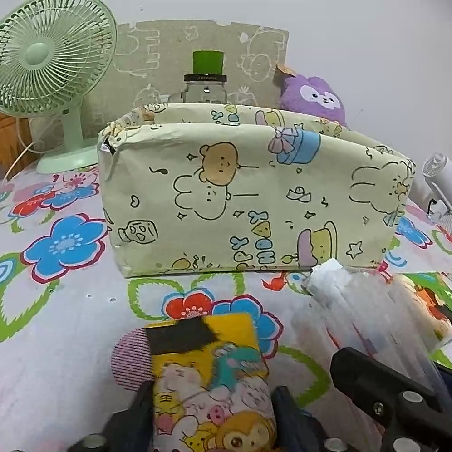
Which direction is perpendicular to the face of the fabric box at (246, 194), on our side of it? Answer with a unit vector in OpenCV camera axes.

[0.17, 0.52, -0.84]

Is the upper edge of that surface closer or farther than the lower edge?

closer

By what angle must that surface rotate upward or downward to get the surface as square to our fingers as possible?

turn it 35° up

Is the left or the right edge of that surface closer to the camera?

left

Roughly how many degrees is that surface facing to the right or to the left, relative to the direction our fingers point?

9° right

